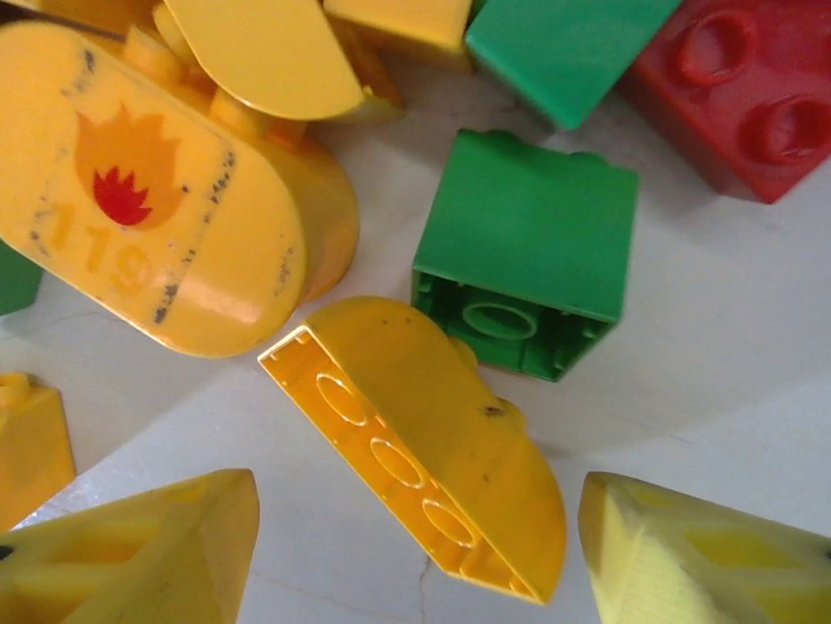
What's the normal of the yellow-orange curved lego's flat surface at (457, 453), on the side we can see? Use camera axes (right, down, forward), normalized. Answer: x=0.56, y=-0.30, z=-0.77
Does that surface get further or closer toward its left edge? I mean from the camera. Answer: Closer.
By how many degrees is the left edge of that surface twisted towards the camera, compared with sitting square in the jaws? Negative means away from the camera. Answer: 34
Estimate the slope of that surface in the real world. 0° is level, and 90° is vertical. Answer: 57°.
